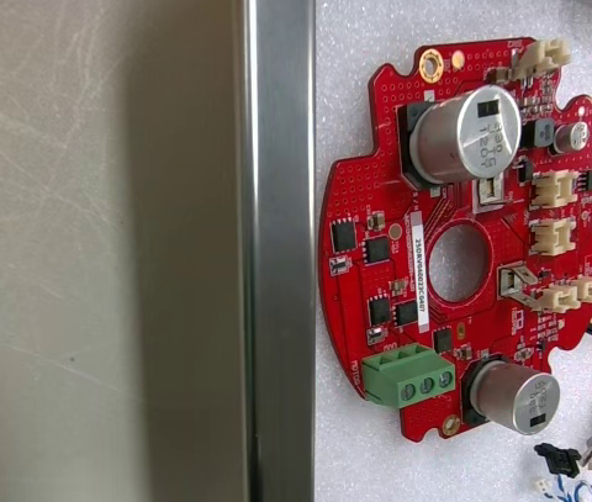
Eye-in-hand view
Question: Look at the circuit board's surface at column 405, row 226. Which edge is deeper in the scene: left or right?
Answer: the right edge

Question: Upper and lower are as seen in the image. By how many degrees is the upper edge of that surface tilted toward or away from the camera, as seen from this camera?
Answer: 5 degrees away from the camera

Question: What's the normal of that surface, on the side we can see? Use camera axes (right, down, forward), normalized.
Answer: [0.37, -0.05, -0.93]

